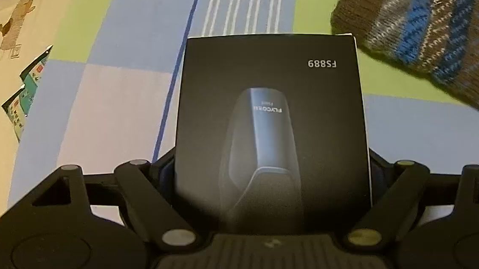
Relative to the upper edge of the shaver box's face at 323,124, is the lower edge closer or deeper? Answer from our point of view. closer
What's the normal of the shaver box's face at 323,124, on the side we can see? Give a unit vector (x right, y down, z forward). [-0.11, -0.24, -0.96]
